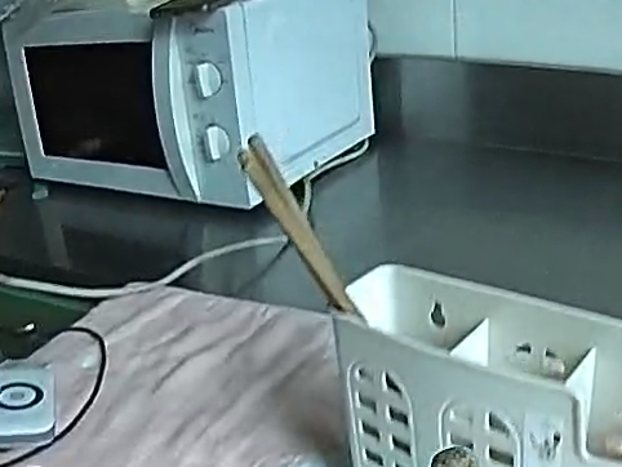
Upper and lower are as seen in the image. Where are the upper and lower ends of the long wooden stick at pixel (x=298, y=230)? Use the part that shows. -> (x=244, y=141) and (x=353, y=319)
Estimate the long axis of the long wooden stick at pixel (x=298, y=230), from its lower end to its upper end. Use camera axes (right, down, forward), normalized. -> x=-0.48, y=-0.79, z=-0.37
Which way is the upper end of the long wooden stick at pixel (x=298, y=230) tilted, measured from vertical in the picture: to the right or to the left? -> To the left
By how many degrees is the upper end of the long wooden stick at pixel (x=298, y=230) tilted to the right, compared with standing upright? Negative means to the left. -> -22
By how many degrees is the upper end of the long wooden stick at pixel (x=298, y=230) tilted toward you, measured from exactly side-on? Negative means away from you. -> 22
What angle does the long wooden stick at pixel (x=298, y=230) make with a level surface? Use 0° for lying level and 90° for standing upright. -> 68 degrees
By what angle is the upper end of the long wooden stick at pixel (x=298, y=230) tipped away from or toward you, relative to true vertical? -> 0 degrees
